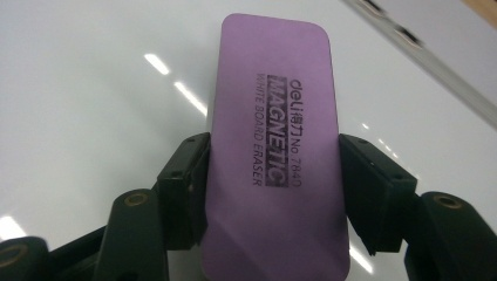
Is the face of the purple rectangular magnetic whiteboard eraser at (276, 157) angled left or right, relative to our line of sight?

Right.

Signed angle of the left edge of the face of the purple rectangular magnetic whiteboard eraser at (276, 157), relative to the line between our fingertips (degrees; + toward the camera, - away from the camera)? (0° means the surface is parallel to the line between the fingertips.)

4

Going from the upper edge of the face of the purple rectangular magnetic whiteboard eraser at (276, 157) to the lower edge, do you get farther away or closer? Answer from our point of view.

Closer.

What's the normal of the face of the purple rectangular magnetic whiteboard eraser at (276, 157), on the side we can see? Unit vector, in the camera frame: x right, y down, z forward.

(0.08, -0.26, -0.96)

